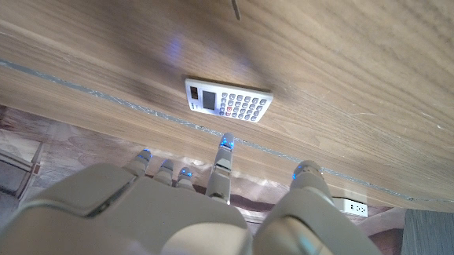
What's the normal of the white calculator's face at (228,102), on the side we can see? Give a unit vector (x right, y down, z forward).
x=-0.15, y=0.90, z=-0.41
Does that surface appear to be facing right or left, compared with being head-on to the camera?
Left
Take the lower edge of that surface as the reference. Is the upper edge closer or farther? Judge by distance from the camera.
Closer
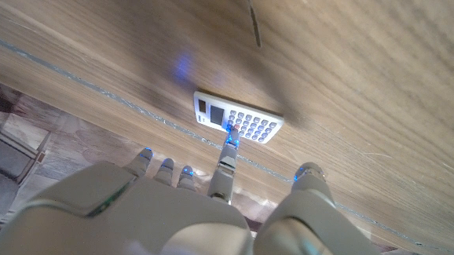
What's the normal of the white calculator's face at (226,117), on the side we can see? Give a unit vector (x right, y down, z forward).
x=-0.27, y=0.84, z=-0.47
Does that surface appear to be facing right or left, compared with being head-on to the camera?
Left
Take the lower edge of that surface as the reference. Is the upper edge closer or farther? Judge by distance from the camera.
Closer
